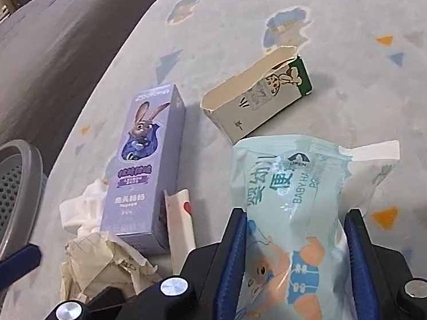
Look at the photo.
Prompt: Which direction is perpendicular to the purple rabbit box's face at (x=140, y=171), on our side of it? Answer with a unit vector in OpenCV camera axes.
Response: (-0.31, -0.60, -0.73)

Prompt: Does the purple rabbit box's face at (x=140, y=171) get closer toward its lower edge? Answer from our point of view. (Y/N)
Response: Y

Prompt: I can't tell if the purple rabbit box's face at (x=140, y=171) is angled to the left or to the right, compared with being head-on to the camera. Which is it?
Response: Left

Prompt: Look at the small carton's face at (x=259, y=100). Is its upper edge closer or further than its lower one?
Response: Closer

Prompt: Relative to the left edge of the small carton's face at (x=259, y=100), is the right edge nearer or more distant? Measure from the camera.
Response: More distant

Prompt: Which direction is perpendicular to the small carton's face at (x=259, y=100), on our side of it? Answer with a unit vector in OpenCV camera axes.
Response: (0.31, 0.50, -0.81)

